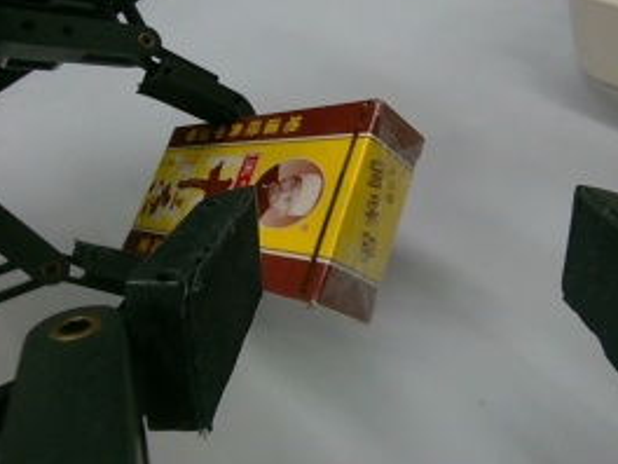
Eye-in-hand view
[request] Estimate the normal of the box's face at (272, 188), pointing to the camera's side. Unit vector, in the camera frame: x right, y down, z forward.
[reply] (-0.66, -0.33, -0.67)
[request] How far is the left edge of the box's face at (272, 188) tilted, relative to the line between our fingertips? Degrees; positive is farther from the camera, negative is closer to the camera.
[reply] 36
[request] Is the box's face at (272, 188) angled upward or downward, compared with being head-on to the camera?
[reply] up
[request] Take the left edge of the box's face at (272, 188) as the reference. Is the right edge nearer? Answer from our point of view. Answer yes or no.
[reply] yes
